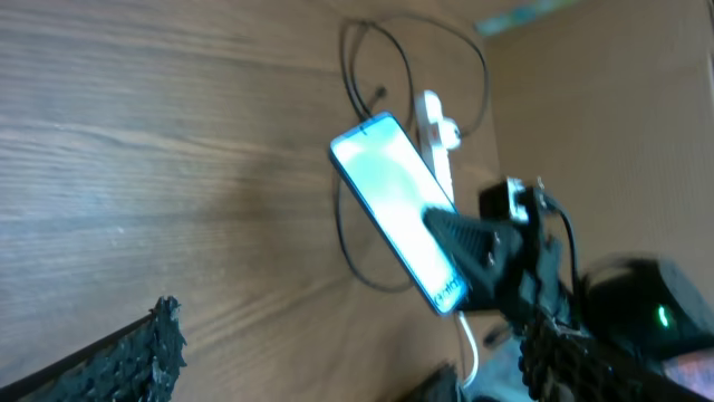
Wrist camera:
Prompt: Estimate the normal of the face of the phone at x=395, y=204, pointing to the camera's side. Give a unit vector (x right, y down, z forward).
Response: (0.46, -0.26, -0.85)

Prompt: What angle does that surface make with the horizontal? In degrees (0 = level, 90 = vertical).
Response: 22 deg.

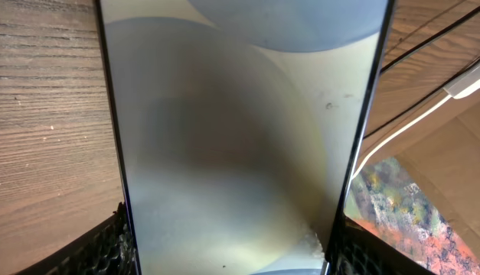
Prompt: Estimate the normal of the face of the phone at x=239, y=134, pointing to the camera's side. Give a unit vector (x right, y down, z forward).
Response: (0.06, 0.38, -0.92)

